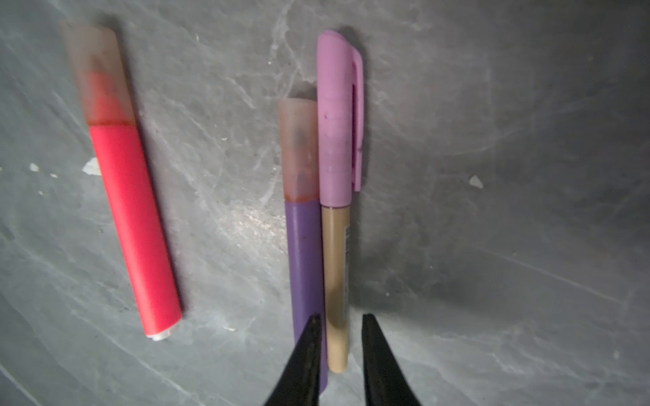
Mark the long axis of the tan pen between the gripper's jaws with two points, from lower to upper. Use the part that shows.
column 334, row 372 and column 342, row 30
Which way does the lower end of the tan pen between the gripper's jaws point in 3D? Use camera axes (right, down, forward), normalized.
x=-0.01, y=0.96, z=0.27
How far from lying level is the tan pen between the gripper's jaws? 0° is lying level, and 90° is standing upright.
0°
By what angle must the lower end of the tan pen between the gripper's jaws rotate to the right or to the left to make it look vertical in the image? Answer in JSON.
{"turn": "right", "degrees": 1}
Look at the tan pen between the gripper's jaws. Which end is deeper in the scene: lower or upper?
lower
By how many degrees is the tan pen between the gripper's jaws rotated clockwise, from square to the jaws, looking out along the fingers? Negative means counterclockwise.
1
